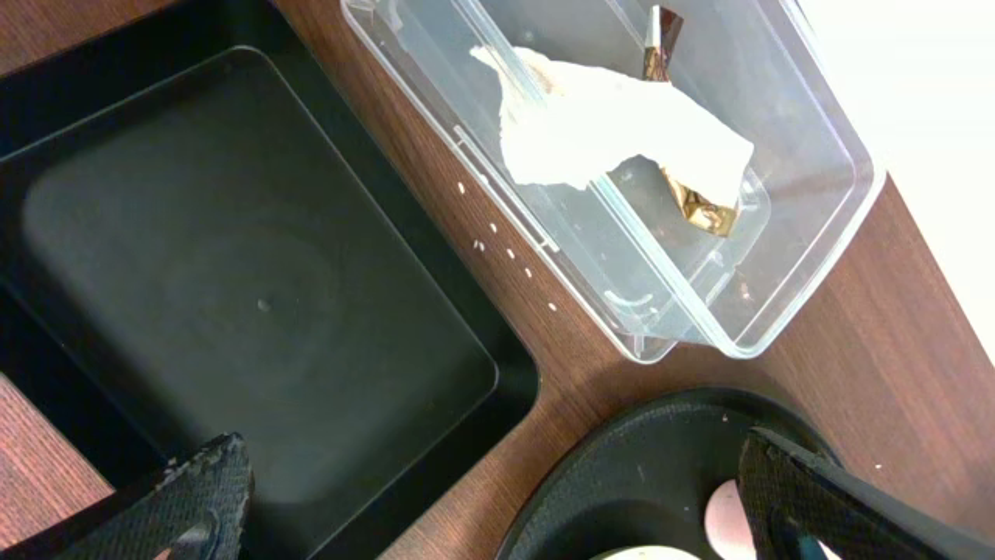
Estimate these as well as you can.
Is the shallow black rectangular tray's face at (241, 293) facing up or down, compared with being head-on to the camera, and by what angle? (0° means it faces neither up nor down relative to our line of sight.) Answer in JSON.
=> {"direction": "up", "degrees": 3}
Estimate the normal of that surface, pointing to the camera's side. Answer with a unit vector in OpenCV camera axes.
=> (0.37, -0.08, -0.93)
